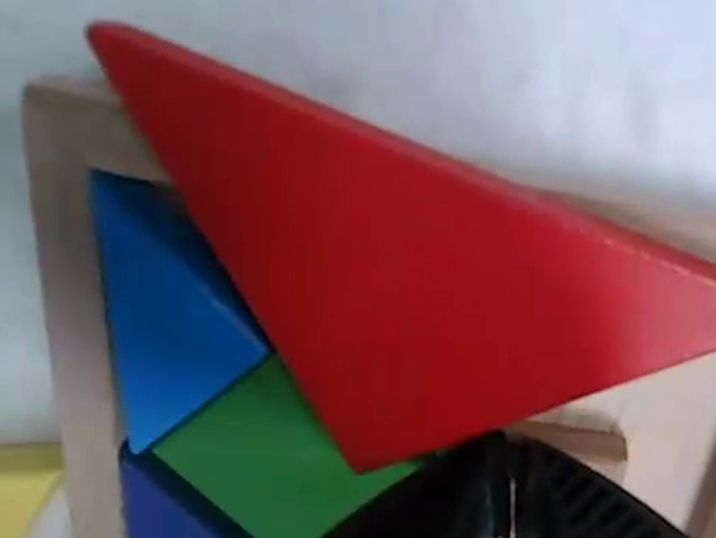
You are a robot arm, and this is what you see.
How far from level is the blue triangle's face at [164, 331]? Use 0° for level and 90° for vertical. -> 2°
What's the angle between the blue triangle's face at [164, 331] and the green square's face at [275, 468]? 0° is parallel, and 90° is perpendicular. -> 2°
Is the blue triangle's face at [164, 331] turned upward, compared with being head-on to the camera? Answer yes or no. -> No
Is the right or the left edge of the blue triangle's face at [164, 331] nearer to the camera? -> The right edge
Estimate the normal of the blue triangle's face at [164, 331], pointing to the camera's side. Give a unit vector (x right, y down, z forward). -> x=-0.31, y=0.35, z=-0.88
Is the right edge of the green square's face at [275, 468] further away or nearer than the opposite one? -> Nearer
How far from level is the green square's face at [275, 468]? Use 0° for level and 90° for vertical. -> 0°
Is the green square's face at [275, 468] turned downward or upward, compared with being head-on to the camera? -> Downward
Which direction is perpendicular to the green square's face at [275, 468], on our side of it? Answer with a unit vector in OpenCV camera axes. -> x=-0.28, y=0.38, z=-0.88
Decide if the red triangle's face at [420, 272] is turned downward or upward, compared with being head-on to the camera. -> Downward
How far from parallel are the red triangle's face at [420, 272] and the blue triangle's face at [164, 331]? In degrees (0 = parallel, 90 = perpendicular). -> 5°
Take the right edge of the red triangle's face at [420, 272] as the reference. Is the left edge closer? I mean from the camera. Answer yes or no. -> No
